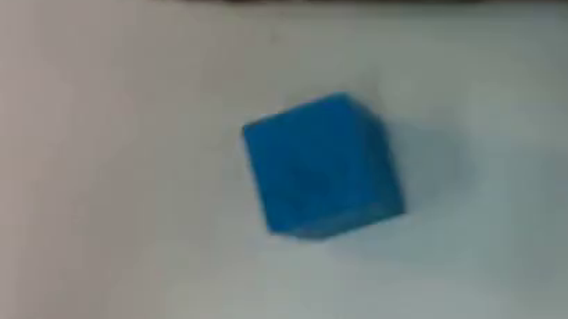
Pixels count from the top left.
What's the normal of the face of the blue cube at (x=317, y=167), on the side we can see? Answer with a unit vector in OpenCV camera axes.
[-0.40, -0.12, -0.91]
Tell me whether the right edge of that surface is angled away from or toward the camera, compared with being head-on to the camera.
toward the camera
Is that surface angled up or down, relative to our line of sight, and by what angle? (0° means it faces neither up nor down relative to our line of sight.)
7° up
